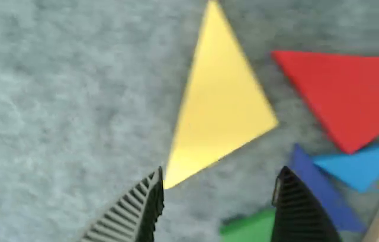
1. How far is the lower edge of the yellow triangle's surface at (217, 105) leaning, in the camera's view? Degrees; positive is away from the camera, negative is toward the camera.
6
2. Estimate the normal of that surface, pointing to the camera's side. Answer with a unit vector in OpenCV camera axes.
(-0.02, 0.16, -0.99)
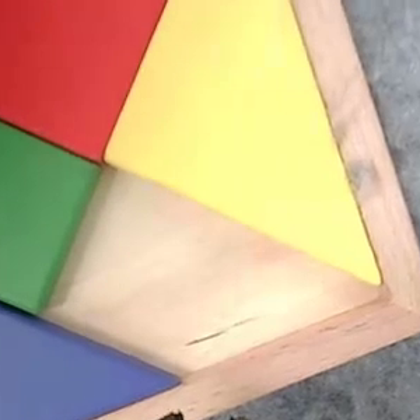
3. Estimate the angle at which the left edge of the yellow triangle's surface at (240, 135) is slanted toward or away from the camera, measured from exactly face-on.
toward the camera by 7 deg
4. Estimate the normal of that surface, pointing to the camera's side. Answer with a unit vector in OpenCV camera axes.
(0.08, -0.04, -1.00)
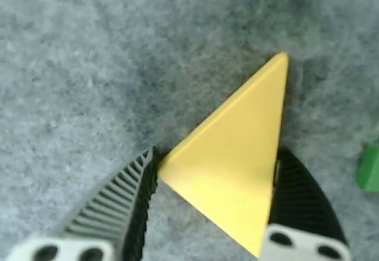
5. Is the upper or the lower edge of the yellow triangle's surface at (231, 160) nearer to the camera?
the upper edge
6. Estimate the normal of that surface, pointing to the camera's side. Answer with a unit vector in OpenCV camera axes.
(-0.05, 0.41, -0.91)
